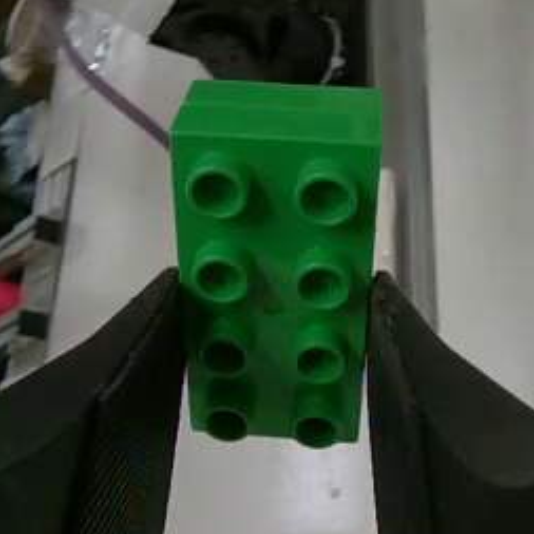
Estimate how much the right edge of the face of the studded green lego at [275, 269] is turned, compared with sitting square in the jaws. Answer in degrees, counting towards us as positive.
2
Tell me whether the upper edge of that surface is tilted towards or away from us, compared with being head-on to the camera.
Towards
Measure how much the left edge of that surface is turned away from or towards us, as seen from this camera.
5° away
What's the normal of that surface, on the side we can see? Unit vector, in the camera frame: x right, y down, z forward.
x=-0.08, y=0.57, z=-0.81
